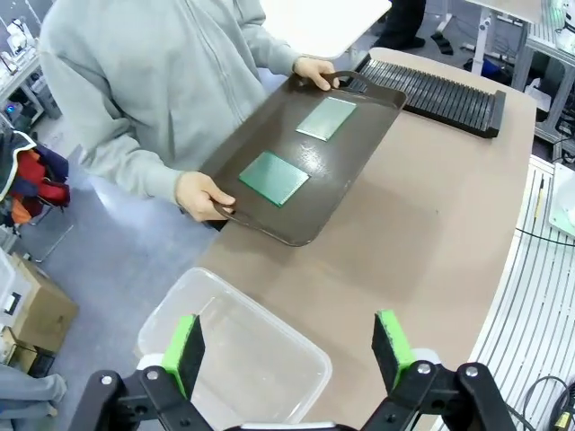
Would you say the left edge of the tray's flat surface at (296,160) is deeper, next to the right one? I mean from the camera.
yep
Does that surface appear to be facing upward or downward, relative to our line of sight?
upward
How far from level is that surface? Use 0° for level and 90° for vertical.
5°
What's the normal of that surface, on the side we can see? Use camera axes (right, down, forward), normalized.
[-0.29, -0.52, -0.81]
